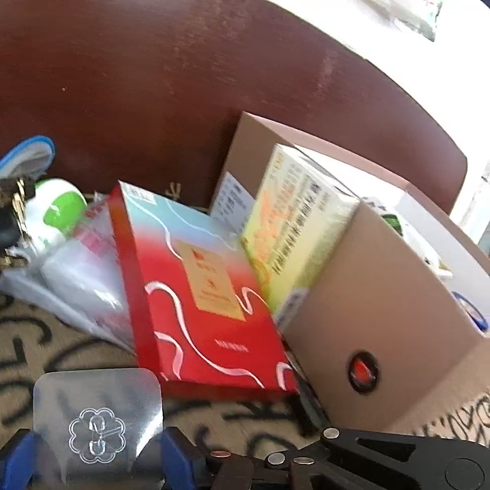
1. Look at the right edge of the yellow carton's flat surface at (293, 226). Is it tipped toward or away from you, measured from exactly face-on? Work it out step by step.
Normal (right, down, forward): [-0.79, -0.01, -0.61]
Result: Toward
